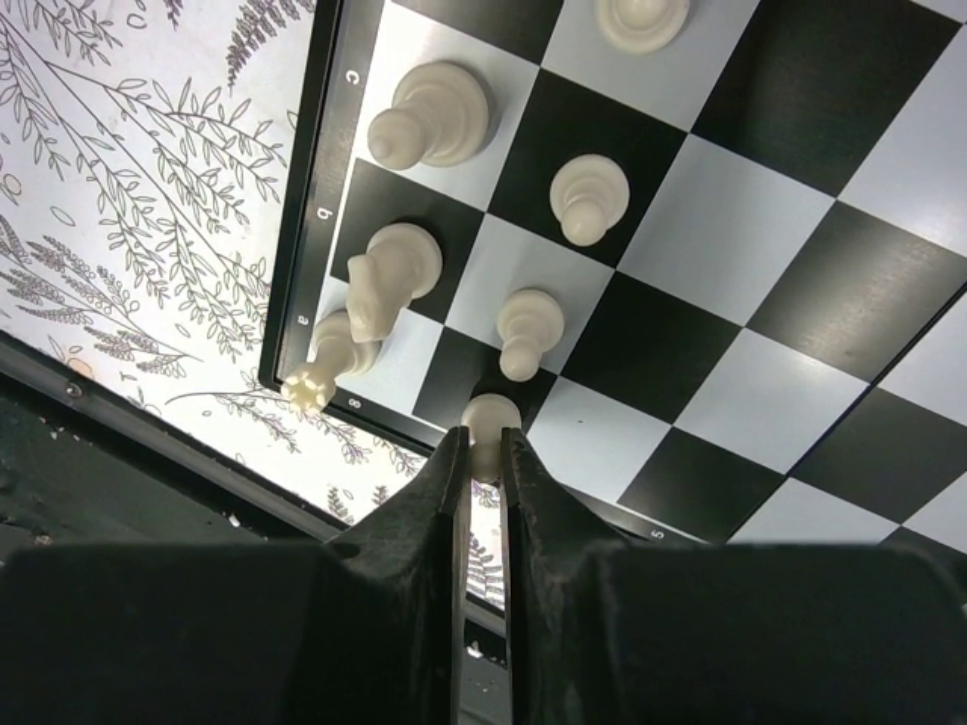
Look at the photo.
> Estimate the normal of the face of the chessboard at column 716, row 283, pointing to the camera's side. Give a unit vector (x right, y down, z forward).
[-0.23, 0.51, -0.83]
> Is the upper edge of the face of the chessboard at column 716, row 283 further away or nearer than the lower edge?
nearer
